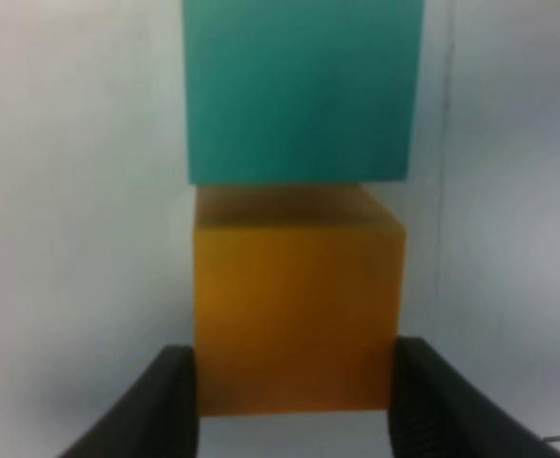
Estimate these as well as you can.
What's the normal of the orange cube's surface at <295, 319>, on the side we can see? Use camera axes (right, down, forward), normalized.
x=0.10, y=0.28, z=-0.95
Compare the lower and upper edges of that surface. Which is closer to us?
Upper.
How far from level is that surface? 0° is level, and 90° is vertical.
3 deg.
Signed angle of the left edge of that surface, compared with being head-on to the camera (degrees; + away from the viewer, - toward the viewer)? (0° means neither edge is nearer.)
-8
